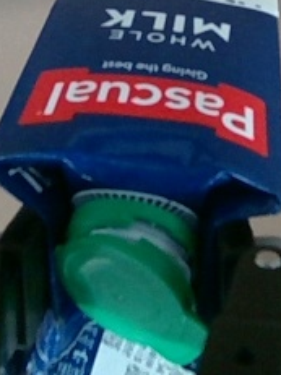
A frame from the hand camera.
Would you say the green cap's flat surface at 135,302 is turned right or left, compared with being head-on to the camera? Left.
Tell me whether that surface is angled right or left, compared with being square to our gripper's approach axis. Left.
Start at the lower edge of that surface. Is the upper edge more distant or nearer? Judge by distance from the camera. Nearer.
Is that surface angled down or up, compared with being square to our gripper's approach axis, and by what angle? 17 degrees down.
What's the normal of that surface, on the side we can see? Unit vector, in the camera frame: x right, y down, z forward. (-0.30, 0.61, -0.73)
